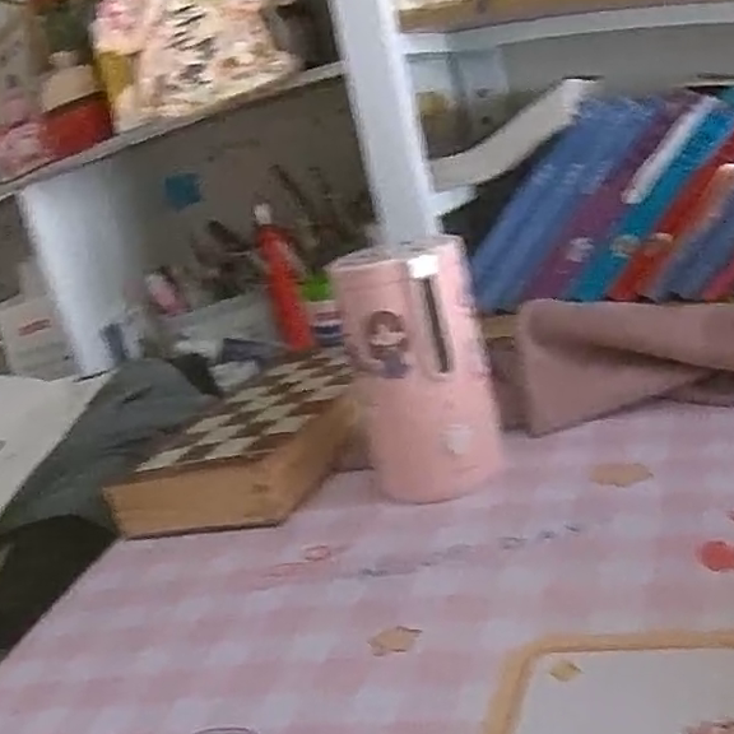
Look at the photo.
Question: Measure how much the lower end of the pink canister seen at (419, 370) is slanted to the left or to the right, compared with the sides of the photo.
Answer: right by 13 degrees

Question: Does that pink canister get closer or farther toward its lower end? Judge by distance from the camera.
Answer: farther

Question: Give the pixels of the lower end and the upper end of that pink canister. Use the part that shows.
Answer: (448, 498) and (391, 244)

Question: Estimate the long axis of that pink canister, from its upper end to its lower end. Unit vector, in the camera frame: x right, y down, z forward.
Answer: (0.24, 0.93, 0.26)

